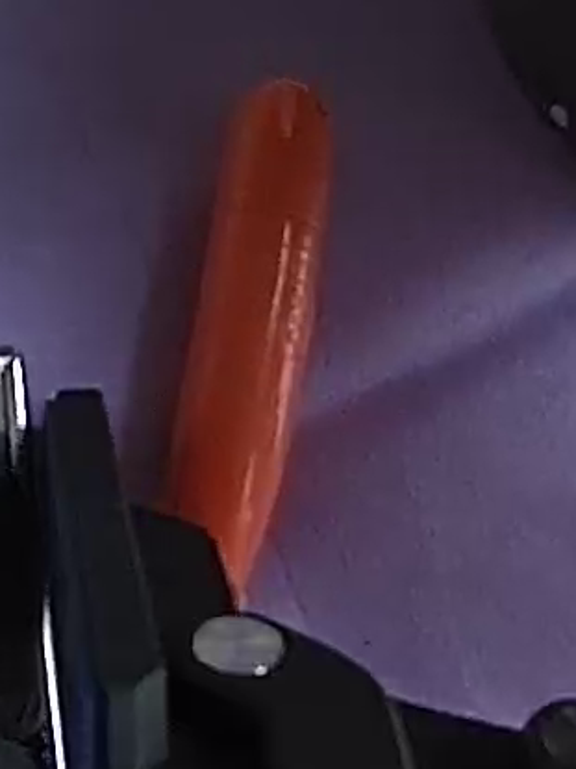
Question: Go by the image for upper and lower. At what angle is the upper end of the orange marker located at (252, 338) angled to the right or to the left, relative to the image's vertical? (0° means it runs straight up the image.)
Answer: Right by 8°

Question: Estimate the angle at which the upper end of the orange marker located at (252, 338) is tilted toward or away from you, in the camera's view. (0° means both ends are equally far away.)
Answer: Away by 16°

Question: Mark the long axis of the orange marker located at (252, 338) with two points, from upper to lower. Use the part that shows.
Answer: (283, 79) and (210, 595)

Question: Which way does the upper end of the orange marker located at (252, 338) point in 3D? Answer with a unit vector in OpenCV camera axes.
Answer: [0.12, -0.97, 0.23]

